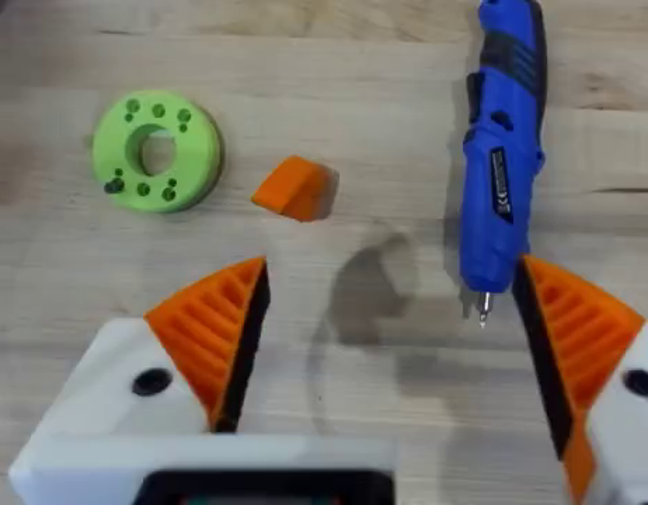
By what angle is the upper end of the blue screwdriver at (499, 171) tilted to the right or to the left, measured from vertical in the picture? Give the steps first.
Ends: upper (517, 0); lower (482, 326)
Result: Right by 6 deg.
